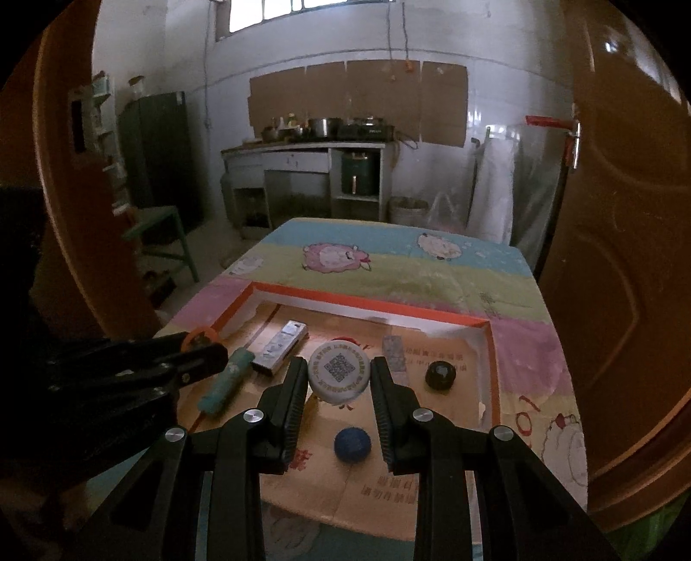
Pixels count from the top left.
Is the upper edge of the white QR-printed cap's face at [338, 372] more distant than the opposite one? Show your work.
Normal (right, down, forward): [0.01, -0.62, -0.79]
Result: yes
